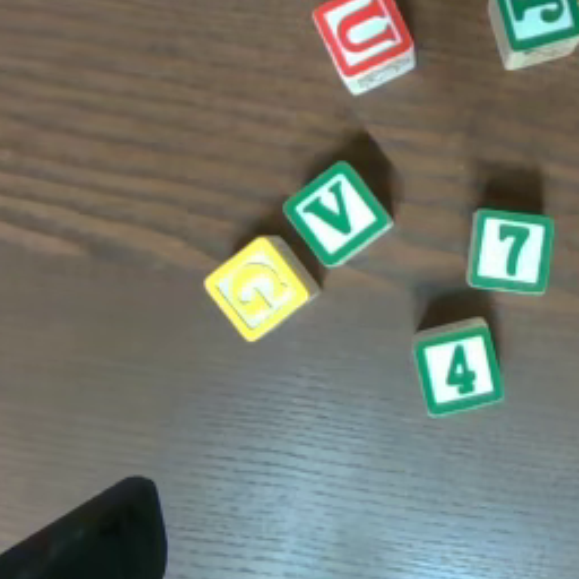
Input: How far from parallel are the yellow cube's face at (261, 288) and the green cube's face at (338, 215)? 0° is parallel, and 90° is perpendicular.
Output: 2 degrees
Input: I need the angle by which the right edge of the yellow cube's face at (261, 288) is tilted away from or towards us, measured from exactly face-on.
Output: Towards by 13 degrees
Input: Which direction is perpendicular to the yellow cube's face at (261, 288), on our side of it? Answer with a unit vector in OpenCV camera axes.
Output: (-0.18, 0.08, -0.98)
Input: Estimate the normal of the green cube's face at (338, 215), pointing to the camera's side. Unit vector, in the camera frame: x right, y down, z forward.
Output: (-0.21, 0.07, -0.98)
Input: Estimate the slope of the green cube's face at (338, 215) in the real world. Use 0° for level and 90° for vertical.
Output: 1 degree
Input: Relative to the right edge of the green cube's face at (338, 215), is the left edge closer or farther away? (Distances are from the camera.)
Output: Farther away
